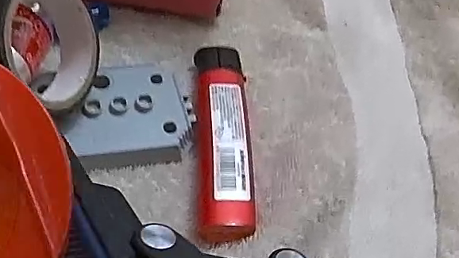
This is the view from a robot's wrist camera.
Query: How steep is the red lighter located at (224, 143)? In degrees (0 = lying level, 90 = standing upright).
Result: 1 deg.
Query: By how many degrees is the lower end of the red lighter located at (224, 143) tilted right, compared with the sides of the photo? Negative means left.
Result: 4
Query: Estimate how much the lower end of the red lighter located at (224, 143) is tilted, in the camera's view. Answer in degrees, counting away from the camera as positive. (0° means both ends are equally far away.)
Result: -37
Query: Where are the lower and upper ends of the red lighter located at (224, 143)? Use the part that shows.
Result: (226, 241) and (213, 46)
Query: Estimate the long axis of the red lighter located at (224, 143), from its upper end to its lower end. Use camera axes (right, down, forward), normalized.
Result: x=0.10, y=0.79, z=-0.61
